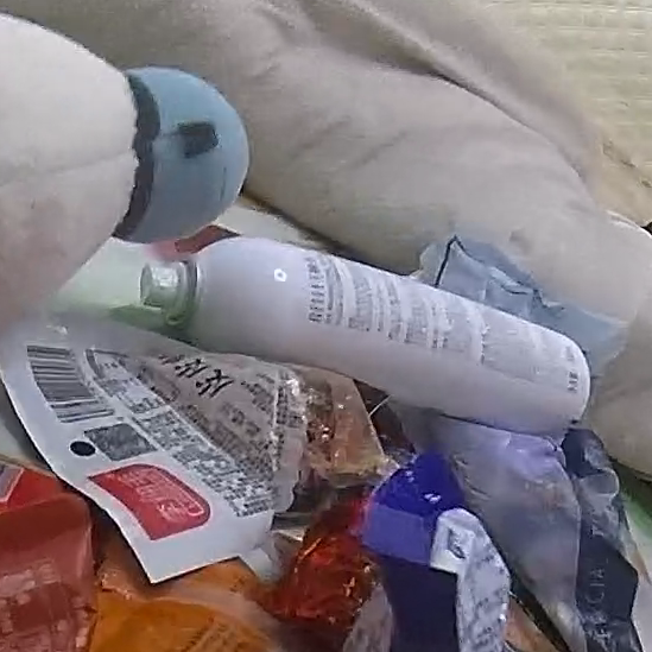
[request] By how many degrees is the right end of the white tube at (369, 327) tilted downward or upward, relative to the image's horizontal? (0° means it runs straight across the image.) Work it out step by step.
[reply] Ends: right (585, 407); left (145, 269)
Result: 17° down
